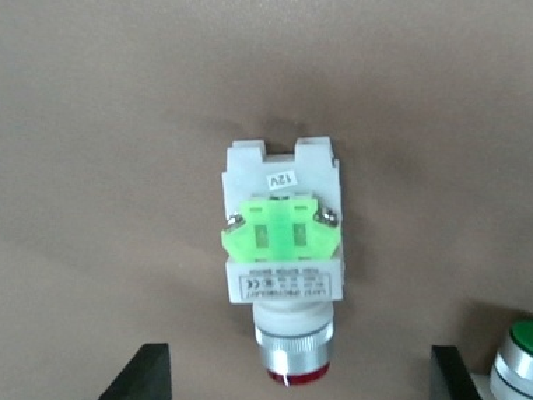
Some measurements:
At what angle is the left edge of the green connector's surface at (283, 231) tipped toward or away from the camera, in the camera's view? 7 degrees away
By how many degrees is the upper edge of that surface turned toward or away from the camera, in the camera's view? 16 degrees toward
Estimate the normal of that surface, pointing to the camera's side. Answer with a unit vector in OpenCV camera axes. [-0.15, 0.23, -0.96]
